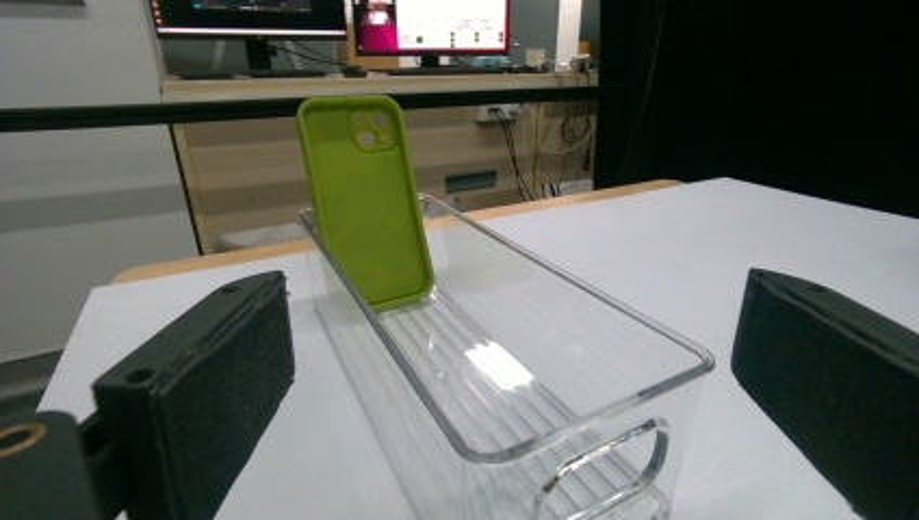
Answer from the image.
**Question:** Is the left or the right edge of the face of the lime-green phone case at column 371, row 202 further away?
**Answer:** the right edge

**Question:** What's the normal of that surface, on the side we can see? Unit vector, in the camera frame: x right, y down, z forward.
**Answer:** (0.42, -0.06, -0.91)

